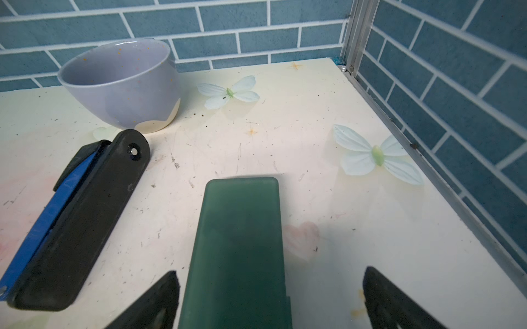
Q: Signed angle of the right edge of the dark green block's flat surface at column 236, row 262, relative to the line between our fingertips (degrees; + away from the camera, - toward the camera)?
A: -3
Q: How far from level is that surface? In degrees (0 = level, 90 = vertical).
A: 2°.
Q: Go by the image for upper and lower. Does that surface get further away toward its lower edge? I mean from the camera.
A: No.
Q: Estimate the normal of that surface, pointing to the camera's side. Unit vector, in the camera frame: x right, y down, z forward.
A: [-0.07, -0.65, -0.76]
